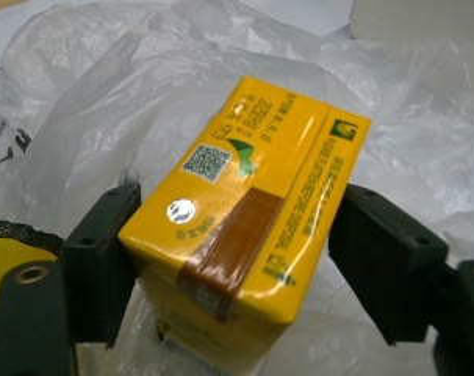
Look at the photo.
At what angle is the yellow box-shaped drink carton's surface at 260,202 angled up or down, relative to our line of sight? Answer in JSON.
{"direction": "up", "degrees": 31}
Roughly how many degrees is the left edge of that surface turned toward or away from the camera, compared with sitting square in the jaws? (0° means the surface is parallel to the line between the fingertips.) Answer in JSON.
{"direction": "none", "degrees": 0}
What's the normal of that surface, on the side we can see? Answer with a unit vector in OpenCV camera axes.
x=0.09, y=-0.55, z=-0.83
